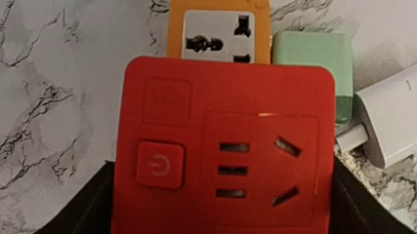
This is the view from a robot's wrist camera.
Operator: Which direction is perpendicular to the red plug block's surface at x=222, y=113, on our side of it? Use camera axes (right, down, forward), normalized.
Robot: [-0.02, 0.00, -1.00]
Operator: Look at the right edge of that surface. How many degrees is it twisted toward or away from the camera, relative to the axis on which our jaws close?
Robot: away by 1°
